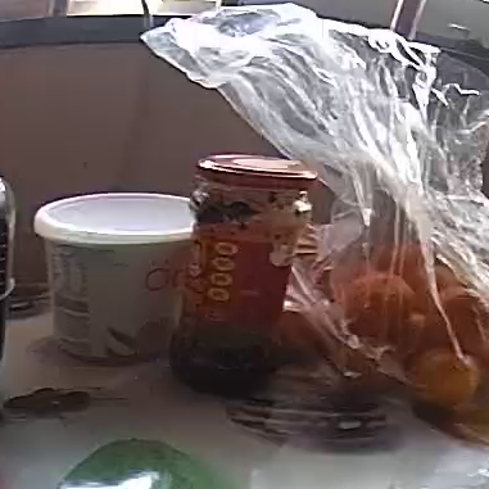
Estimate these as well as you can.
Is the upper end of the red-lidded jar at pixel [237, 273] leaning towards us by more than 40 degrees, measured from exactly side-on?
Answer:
no
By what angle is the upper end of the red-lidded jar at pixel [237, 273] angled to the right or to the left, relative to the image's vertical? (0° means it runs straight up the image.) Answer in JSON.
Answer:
{"direction": "right", "degrees": 12}
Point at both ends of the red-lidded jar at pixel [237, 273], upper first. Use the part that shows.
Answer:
[265, 156] and [214, 391]
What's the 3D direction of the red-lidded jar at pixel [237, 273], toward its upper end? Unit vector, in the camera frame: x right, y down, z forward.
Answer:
(0.17, -0.95, -0.25)
